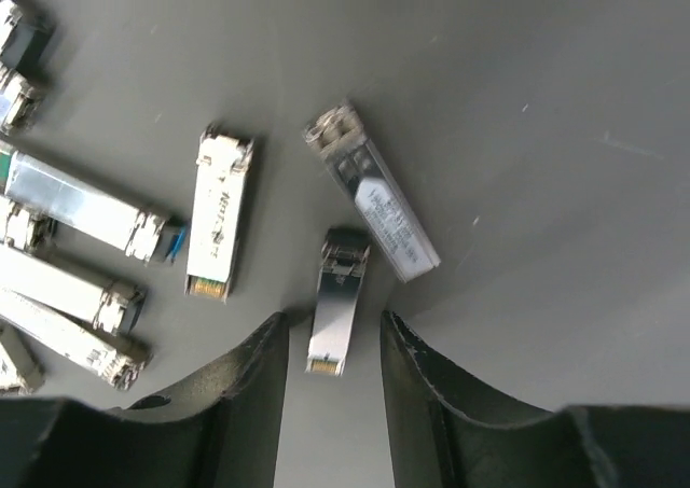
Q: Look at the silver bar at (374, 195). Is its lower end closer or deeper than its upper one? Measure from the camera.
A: Deeper.
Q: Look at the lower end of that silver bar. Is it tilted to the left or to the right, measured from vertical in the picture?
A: Right.
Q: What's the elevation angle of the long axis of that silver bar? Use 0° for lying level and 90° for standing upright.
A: 0°.
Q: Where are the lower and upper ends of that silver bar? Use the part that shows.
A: (424, 273) and (322, 115)
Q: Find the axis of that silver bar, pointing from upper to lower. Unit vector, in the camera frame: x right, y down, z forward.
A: x=0.54, y=0.76, z=0.36
